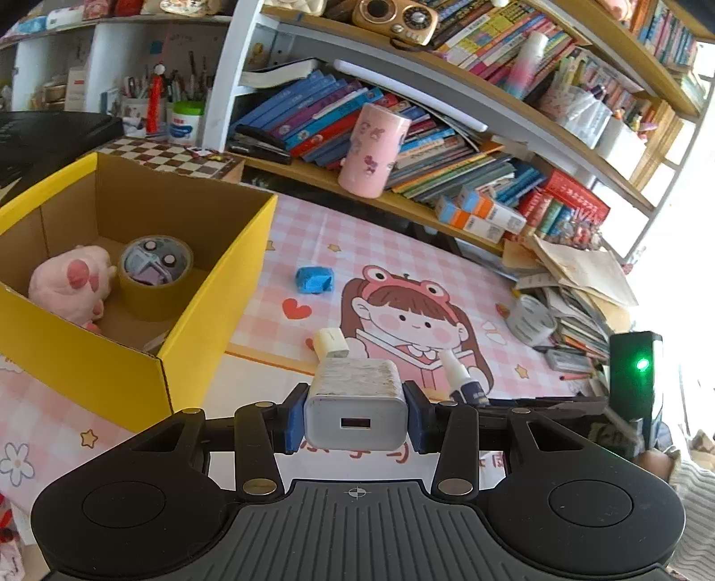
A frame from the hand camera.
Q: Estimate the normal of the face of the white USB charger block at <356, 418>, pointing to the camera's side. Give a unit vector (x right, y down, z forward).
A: (-0.05, 0.19, -0.98)
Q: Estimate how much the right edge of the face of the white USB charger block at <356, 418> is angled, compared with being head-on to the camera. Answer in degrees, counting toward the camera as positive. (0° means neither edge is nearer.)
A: 4
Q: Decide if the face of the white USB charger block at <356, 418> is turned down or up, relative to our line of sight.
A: Down
